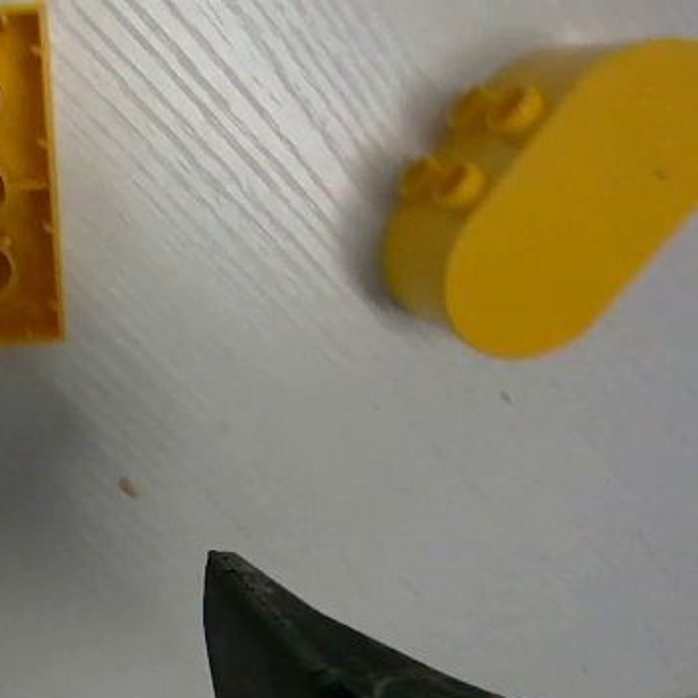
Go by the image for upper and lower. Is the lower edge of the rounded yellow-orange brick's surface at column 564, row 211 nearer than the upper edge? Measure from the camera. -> no
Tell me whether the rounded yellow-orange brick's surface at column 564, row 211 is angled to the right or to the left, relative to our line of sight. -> right
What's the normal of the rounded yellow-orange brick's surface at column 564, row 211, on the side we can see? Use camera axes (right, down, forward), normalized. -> (0.38, 0.31, -0.87)
